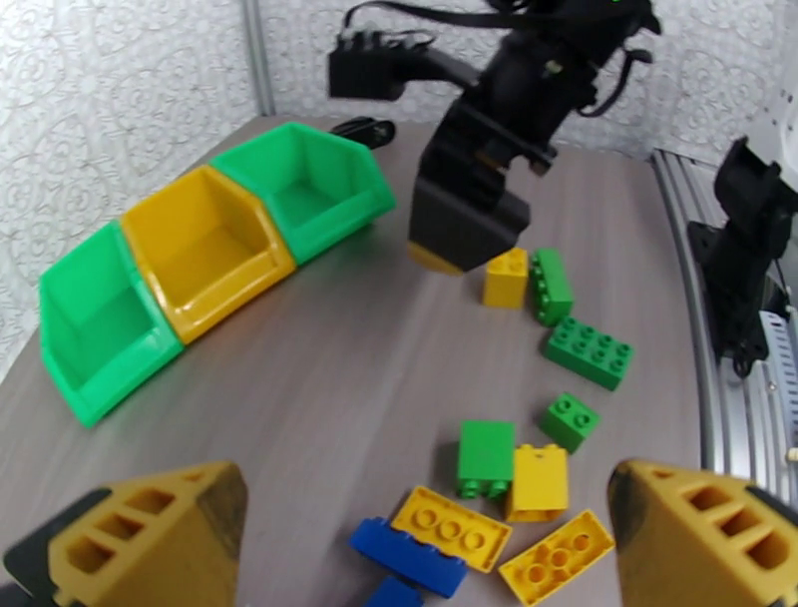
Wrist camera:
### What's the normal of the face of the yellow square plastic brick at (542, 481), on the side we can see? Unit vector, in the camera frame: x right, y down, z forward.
(-0.07, -0.67, -0.74)

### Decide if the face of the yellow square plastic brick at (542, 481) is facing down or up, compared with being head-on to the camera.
up

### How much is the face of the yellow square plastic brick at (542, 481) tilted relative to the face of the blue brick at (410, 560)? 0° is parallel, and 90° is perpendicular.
2°

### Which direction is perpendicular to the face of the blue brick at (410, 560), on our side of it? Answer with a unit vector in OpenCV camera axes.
(-0.06, -0.69, -0.72)

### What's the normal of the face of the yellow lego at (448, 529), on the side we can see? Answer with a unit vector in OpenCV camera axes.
(-0.06, -0.67, -0.74)

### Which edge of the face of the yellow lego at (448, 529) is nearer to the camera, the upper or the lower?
the lower edge

